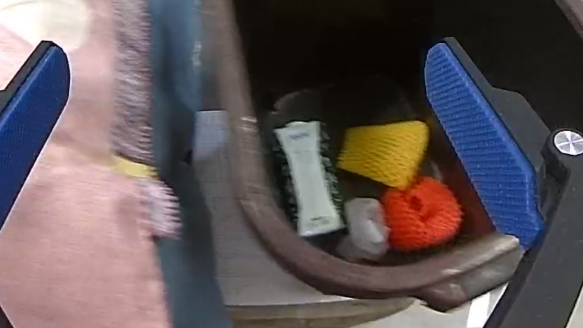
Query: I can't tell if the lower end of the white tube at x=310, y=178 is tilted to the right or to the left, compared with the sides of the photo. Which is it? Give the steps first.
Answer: Ends: lower x=323, y=235; upper x=297, y=121
Result: to the right
